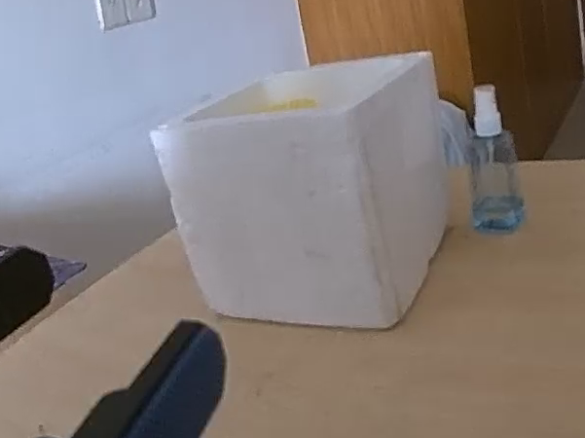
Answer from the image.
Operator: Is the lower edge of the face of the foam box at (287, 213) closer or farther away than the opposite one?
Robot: farther away
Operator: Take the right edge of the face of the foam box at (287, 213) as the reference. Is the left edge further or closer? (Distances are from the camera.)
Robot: further
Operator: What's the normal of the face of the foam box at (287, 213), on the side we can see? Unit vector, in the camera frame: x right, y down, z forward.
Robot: x=-0.47, y=0.44, z=-0.76
